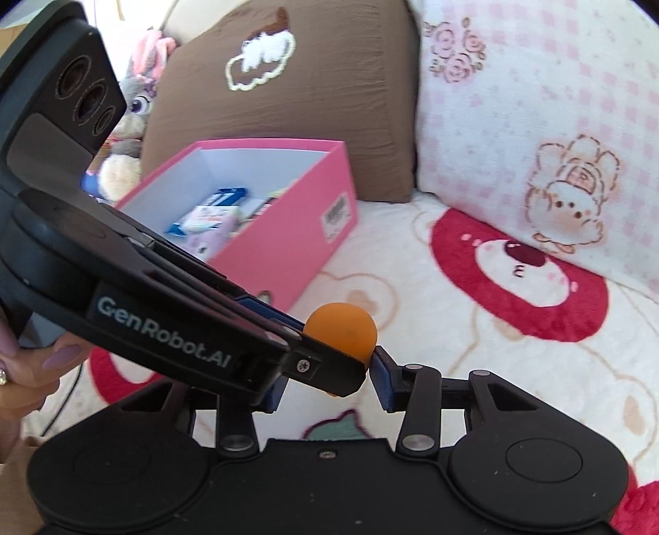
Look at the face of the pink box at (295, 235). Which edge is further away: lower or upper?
Lower
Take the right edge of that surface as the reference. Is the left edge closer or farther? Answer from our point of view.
Closer
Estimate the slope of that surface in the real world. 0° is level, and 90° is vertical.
89°
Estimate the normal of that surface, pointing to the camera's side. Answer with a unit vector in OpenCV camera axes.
x=0.82, y=0.28, z=-0.50
